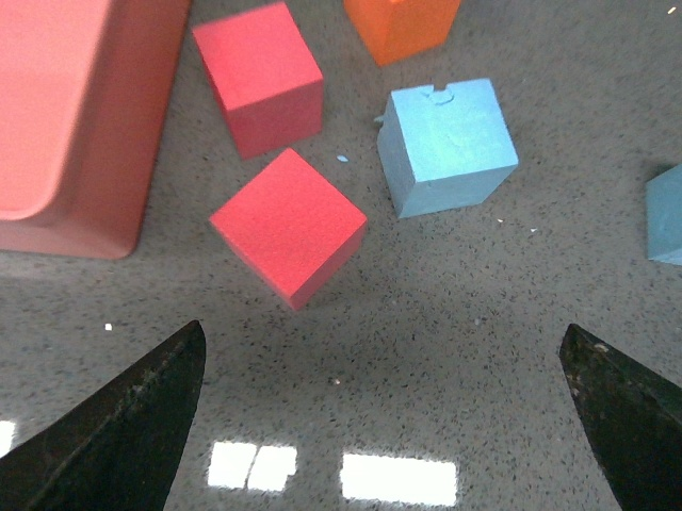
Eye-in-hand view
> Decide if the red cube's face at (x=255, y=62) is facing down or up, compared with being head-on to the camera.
Up.
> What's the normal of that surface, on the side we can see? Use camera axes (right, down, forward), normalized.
(0.07, -0.29, -0.95)
